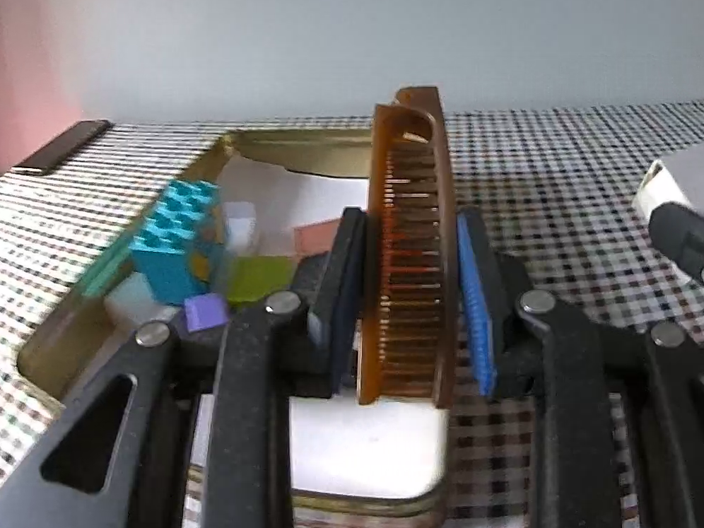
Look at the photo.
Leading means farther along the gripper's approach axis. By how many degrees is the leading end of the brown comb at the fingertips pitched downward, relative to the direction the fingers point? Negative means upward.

-41

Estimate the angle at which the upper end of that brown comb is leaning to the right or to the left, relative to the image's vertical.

2 degrees to the right

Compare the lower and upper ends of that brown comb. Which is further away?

The upper end

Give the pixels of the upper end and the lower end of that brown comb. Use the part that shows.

(415,86) and (403,407)

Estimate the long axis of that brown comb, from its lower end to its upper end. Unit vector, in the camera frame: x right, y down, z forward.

(0.09, -0.97, 0.22)

